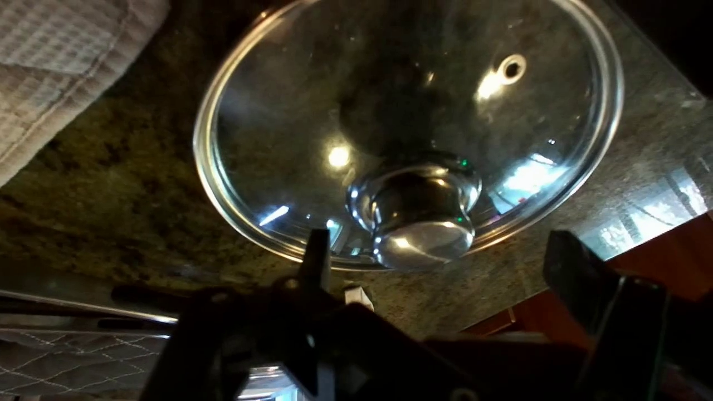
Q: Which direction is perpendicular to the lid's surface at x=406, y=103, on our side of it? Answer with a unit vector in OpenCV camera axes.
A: [0.07, 0.77, -0.64]
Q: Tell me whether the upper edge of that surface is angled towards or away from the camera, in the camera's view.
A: towards
